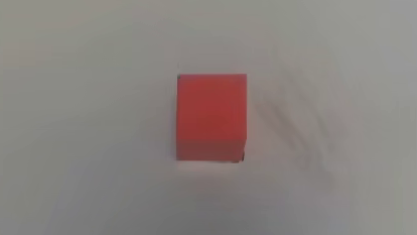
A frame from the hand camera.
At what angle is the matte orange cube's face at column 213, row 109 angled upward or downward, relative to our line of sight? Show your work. Normal (right, down, forward): [-0.01, -0.33, -0.94]
Result: 20° upward
